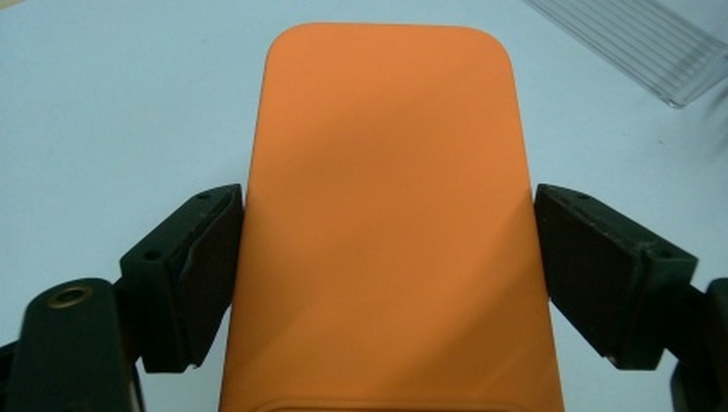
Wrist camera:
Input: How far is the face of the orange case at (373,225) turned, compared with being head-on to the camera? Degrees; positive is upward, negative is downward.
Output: 16
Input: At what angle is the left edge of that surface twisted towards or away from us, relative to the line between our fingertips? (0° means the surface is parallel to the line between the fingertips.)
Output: 2° towards
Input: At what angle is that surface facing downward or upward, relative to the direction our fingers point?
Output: 37° up
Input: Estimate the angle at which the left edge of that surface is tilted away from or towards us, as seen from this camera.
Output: 3° towards
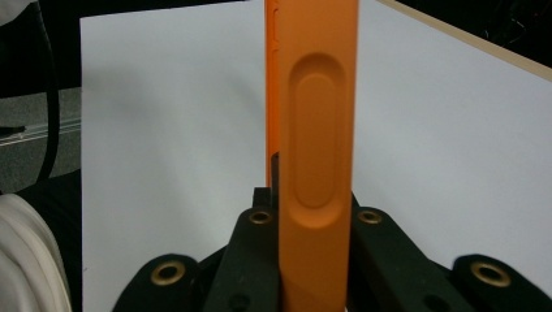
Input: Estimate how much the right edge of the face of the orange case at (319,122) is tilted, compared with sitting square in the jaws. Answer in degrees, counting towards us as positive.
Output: 1
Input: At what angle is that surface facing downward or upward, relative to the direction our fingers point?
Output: 4° up
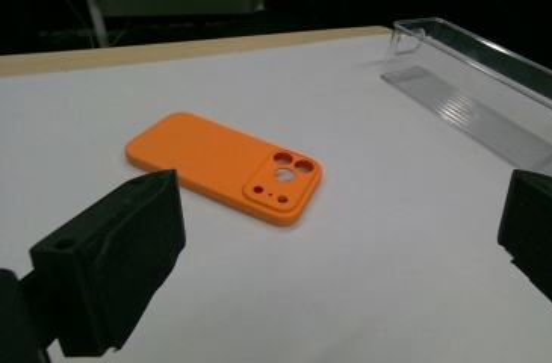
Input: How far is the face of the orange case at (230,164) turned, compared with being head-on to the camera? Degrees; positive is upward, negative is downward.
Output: 49
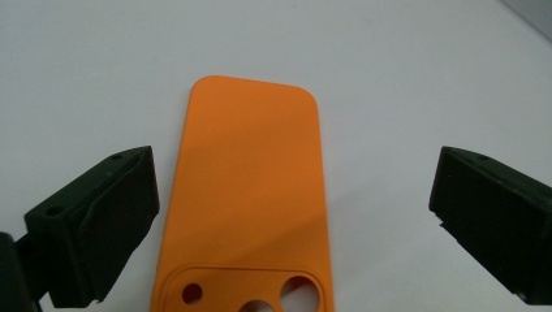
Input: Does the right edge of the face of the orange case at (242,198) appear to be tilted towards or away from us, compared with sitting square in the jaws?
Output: Away
